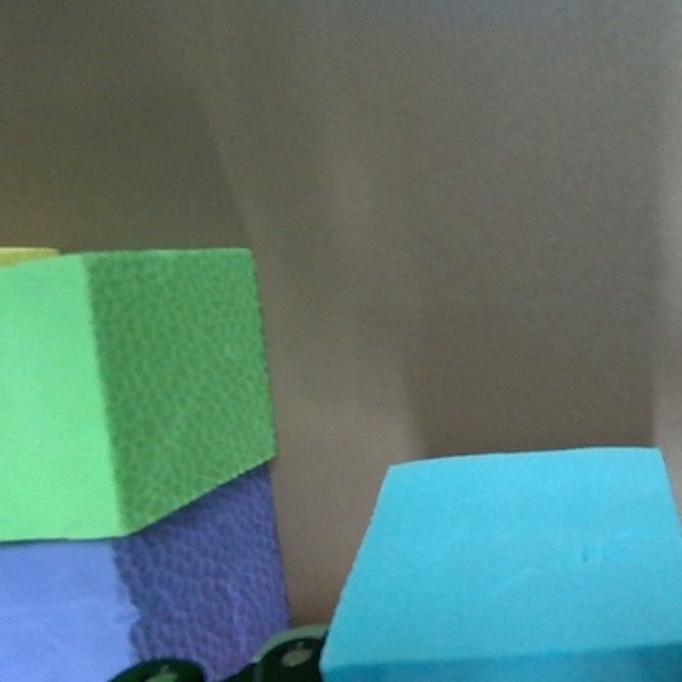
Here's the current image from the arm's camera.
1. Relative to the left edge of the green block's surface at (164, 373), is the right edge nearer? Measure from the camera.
no
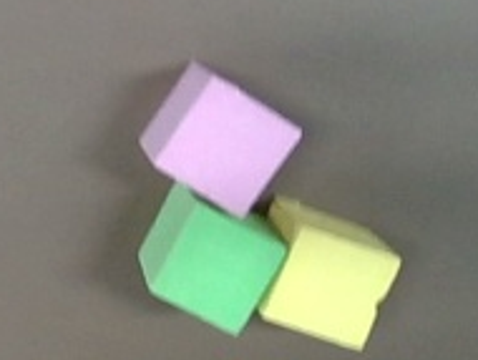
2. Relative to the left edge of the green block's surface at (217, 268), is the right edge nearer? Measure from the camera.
no
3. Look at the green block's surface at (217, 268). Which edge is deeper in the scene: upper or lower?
lower
